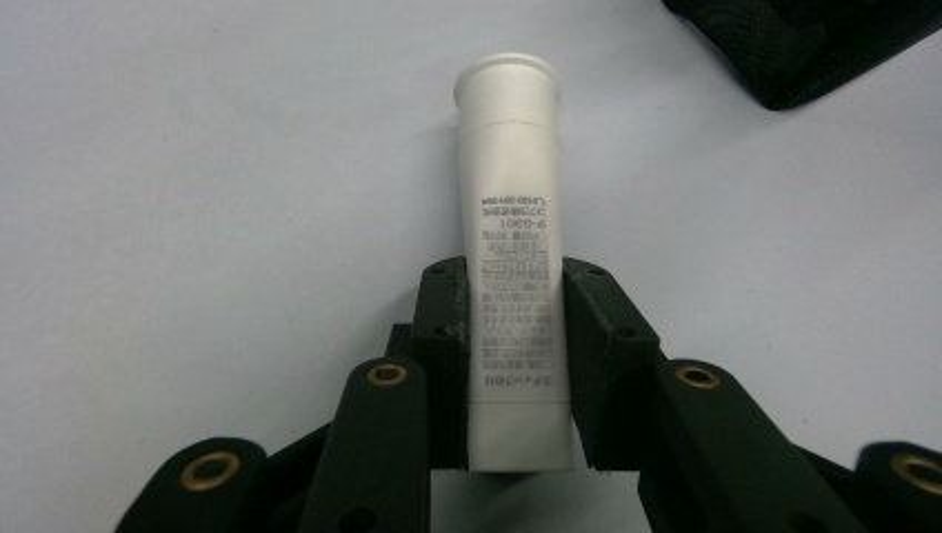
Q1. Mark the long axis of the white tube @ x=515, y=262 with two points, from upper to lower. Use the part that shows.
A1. x=505, y=54 and x=524, y=470

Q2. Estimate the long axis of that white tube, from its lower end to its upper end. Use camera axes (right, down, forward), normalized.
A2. [-0.02, -0.96, 0.26]

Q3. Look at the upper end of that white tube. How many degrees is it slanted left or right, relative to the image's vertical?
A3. 3 degrees left.

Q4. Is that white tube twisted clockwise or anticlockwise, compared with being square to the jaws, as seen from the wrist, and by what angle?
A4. 1 degree anticlockwise.

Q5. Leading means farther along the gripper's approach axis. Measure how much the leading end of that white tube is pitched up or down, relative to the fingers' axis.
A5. 57 degrees up.

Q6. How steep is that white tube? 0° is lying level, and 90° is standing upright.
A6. 6 degrees.

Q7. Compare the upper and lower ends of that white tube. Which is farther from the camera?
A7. Upper.

